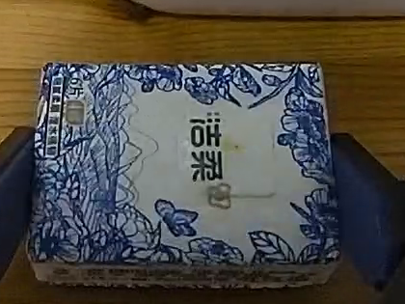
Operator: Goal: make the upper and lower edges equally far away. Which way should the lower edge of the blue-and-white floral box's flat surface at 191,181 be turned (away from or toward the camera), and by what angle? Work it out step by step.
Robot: Normal (right, down, forward): (0.06, -0.35, -0.94)
Result: Turn it 18 degrees away from the camera.
